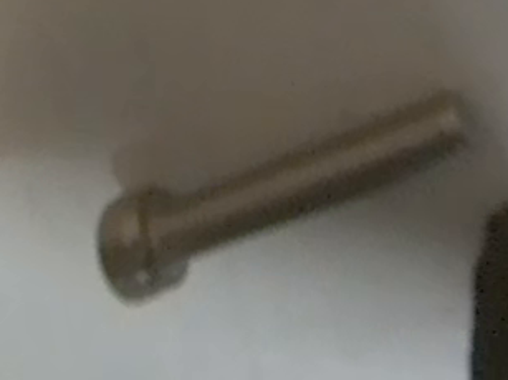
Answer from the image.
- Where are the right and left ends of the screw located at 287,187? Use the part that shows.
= 468,116 and 100,260
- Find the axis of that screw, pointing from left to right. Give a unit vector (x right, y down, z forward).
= (0.82, -0.28, -0.49)
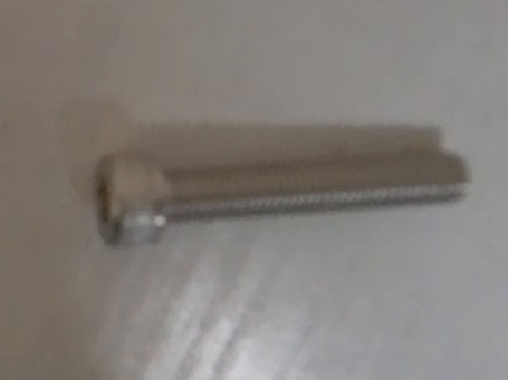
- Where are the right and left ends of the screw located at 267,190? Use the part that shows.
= 468,173 and 98,205
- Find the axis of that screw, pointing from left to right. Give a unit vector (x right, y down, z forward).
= (0.92, -0.08, 0.38)
